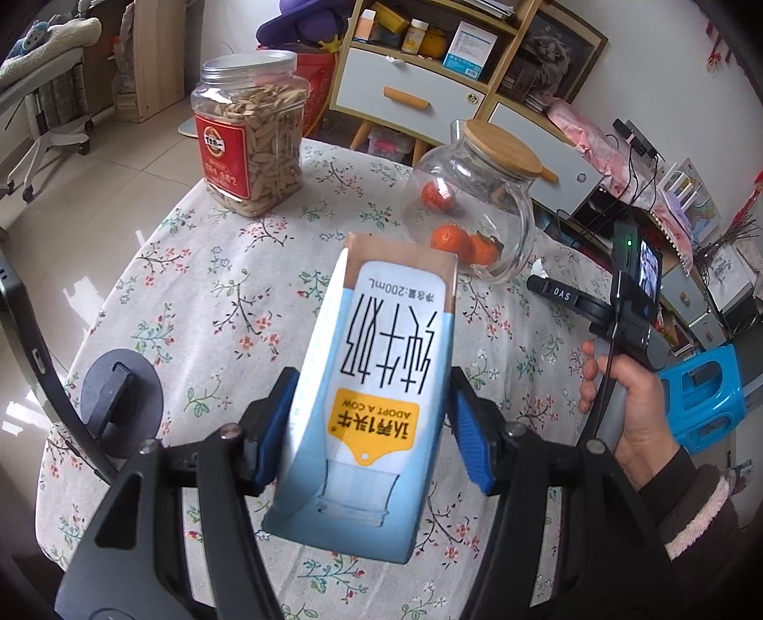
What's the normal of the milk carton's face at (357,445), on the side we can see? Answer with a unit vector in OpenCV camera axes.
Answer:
x=0.12, y=-0.44, z=-0.89
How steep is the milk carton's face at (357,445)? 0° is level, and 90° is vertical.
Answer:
8 deg
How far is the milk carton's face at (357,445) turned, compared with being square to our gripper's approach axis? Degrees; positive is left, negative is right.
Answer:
-5
